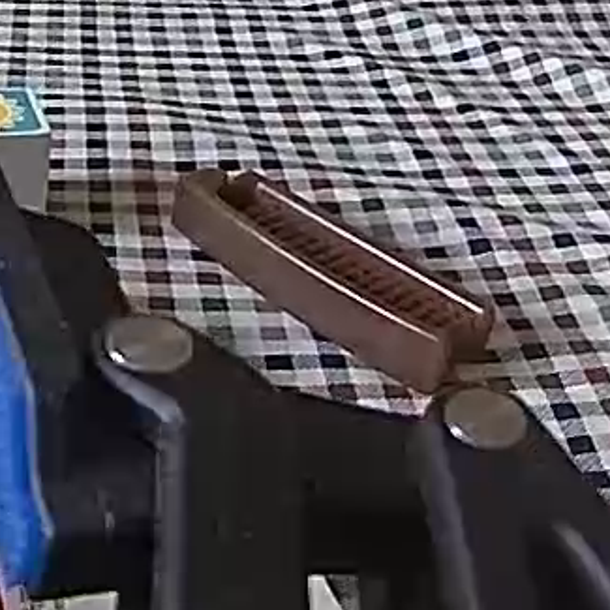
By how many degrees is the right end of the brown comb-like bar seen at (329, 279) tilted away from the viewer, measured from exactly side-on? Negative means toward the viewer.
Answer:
-34
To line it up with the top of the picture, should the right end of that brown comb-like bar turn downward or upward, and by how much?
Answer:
Turn it up by 34°
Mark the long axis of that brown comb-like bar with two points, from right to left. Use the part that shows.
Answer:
(476, 378) and (180, 177)
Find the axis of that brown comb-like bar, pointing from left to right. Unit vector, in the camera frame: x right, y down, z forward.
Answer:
[0.67, 0.49, -0.55]
